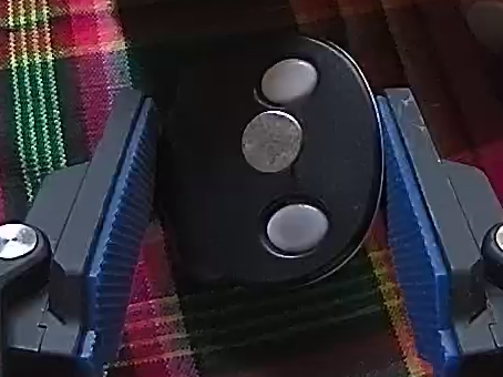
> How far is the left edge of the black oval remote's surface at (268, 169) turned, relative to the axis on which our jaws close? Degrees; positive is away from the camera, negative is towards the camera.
13
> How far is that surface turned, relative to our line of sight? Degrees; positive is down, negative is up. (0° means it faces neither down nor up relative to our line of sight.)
-12
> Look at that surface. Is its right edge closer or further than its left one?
Closer
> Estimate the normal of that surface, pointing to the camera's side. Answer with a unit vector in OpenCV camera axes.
(-0.22, -0.18, -0.96)
